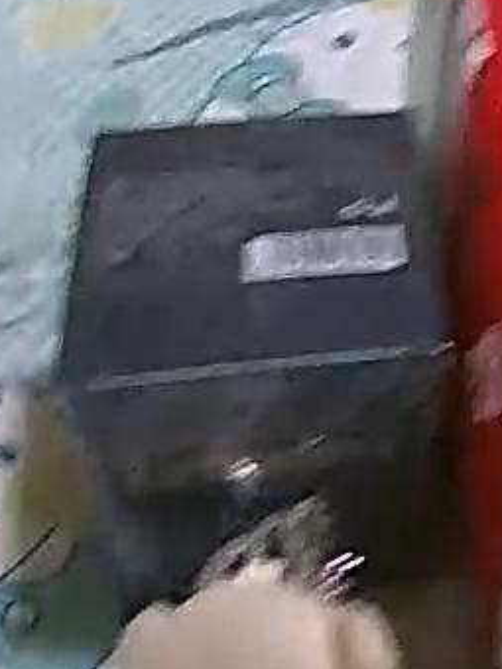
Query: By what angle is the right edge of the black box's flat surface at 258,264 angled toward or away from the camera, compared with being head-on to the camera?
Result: Toward by 5 degrees
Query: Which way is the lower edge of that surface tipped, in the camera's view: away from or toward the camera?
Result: Toward
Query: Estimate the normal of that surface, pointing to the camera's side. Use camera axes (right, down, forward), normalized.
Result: x=-0.08, y=-0.68, z=-0.73
